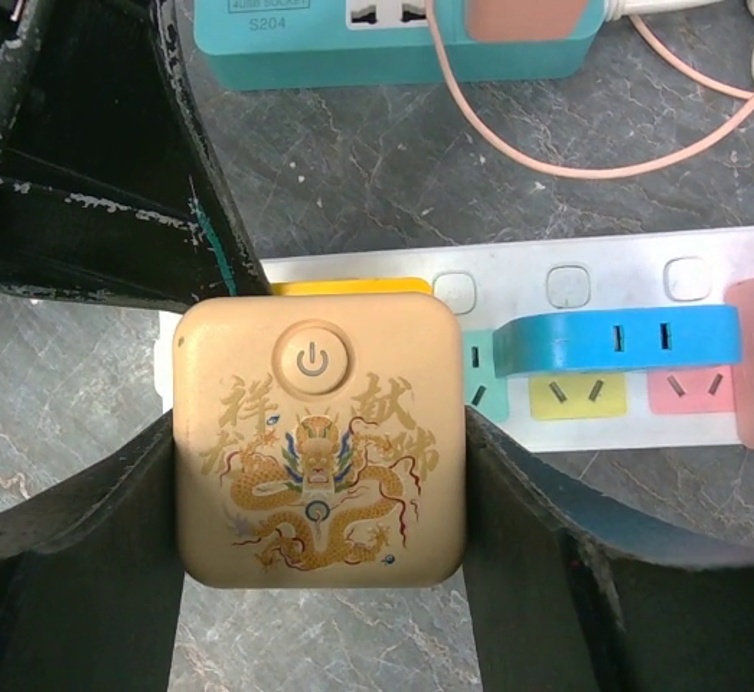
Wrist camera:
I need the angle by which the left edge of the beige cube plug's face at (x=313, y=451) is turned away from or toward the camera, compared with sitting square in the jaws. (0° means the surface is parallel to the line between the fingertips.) Away from the camera by 3 degrees.
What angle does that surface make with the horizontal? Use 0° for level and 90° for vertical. 4 degrees.
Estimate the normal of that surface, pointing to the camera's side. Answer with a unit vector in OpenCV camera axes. (0.03, -0.09, -1.00)
